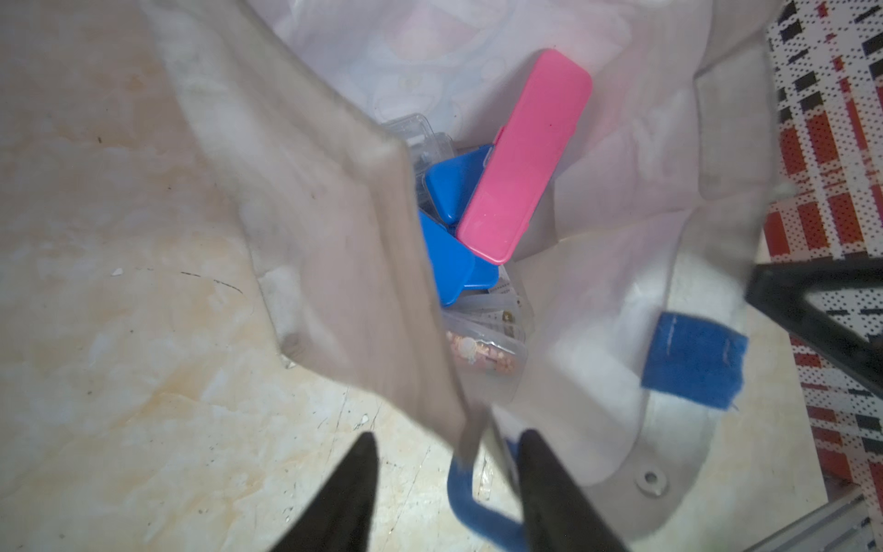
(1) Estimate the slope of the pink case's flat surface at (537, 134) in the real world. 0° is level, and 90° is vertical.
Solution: 25 degrees
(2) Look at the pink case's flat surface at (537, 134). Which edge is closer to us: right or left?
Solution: left
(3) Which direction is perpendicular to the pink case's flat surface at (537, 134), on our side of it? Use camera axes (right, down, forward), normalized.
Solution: (0.12, 0.25, -0.96)
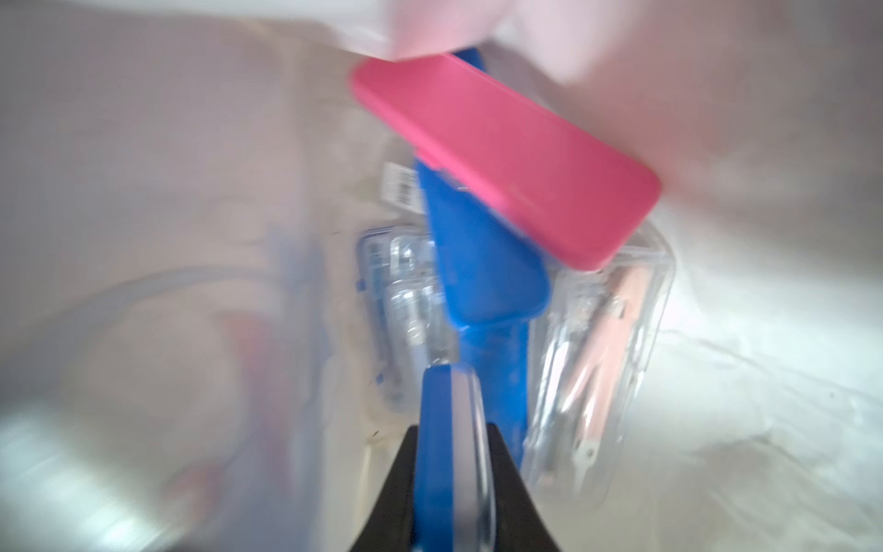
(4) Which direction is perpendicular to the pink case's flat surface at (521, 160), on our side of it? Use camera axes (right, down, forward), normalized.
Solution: (-0.10, -0.14, -0.98)
